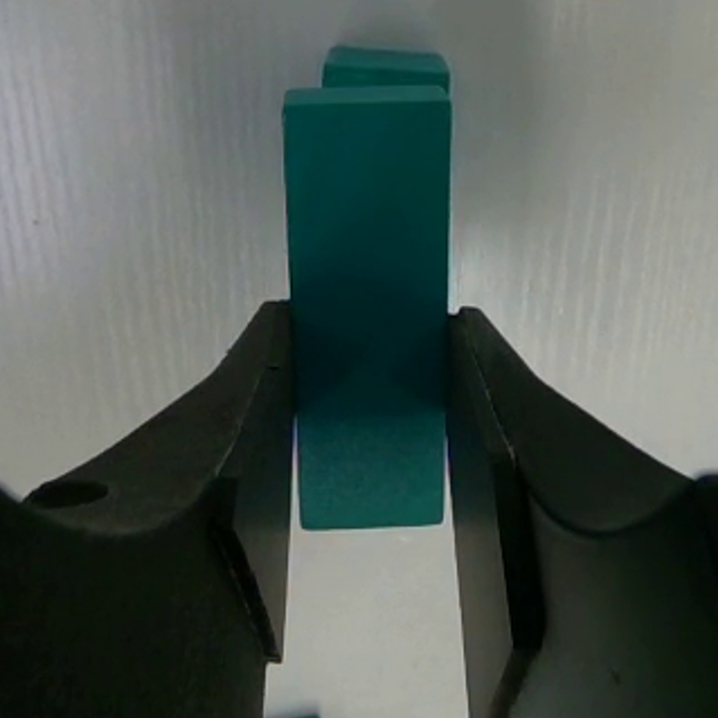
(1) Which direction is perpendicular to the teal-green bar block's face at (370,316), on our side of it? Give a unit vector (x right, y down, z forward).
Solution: (0.03, 0.45, -0.89)
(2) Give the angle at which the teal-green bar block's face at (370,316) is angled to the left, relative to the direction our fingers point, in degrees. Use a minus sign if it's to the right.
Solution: -3
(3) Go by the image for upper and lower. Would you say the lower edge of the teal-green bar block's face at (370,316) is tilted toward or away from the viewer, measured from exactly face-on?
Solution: away
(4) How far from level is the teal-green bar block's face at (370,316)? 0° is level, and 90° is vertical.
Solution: 3°
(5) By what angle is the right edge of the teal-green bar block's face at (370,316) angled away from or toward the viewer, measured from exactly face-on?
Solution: 2° away
